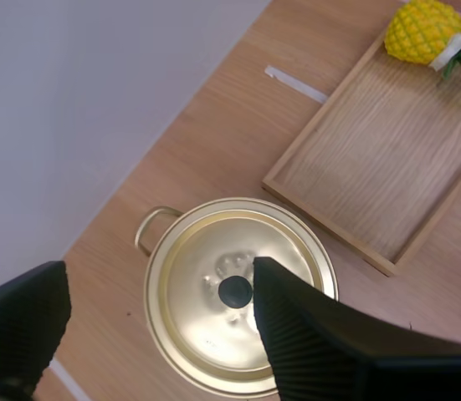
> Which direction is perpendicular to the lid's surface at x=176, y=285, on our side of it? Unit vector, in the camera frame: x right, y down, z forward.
x=-0.13, y=-0.22, z=-0.97
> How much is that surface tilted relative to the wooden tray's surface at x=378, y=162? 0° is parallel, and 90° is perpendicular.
1°
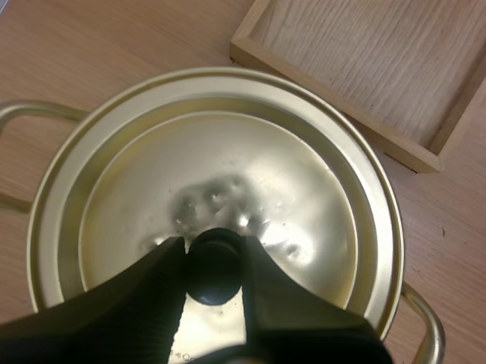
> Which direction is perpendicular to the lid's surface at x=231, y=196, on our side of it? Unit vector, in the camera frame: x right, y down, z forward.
x=0.00, y=0.03, z=-1.00
